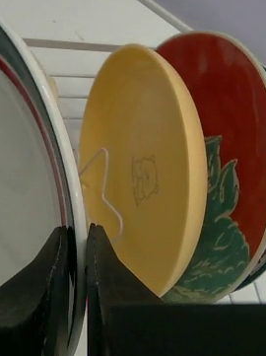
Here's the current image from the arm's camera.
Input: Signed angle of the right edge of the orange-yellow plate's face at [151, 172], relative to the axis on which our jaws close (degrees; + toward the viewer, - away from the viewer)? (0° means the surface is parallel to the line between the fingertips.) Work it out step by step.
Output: Normal (right, down, forward): (-0.90, -0.01, -0.44)
Line between the fingertips: (1.00, -0.01, 0.09)
Result: 69
